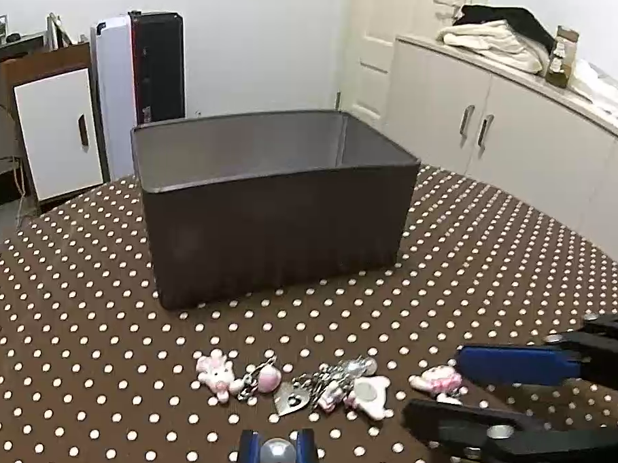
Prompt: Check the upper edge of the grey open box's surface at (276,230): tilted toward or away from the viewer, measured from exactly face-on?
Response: toward

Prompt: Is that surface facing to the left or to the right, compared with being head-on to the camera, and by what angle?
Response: 25 degrees right

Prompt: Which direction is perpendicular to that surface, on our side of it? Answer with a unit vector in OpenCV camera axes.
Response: (0.41, 0.53, -0.75)

